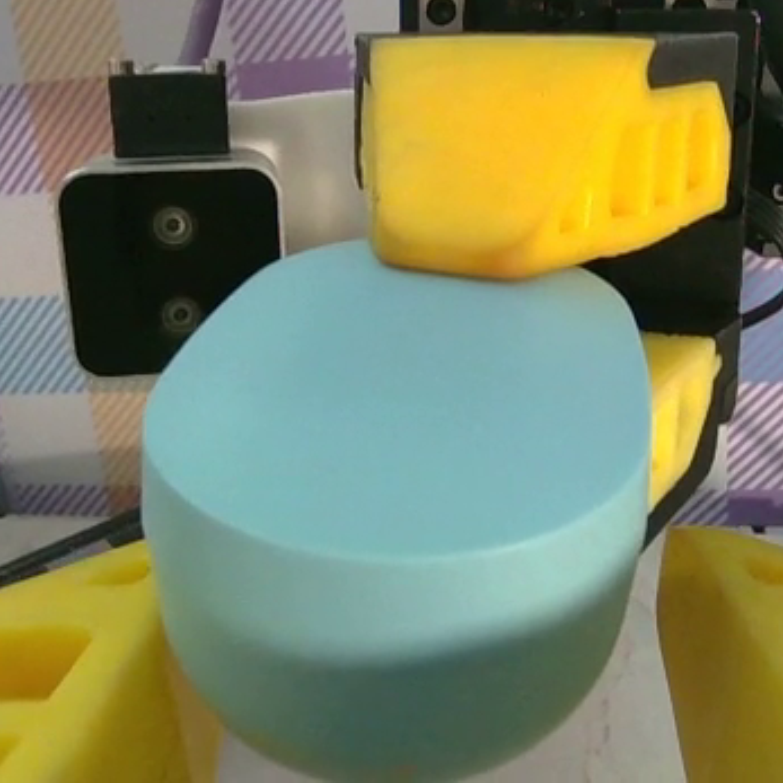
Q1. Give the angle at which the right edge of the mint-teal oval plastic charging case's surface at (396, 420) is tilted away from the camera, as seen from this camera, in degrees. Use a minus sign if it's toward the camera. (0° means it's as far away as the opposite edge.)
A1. 3

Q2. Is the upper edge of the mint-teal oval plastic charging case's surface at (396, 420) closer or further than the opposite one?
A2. Further

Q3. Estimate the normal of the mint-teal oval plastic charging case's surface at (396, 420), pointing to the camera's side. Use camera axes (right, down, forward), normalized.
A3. x=0.03, y=-0.84, z=-0.54

